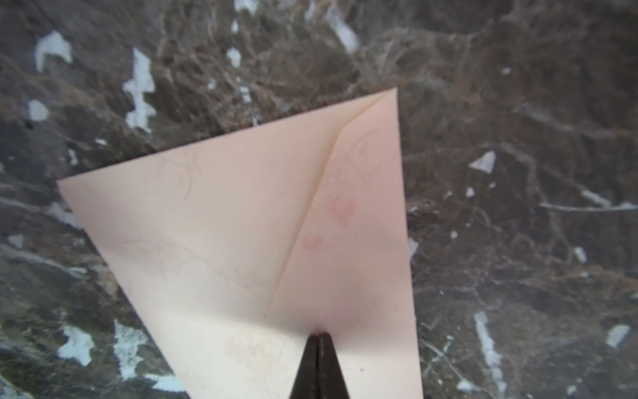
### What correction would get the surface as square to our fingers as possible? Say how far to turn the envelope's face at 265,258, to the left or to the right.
Turn it 3° right.

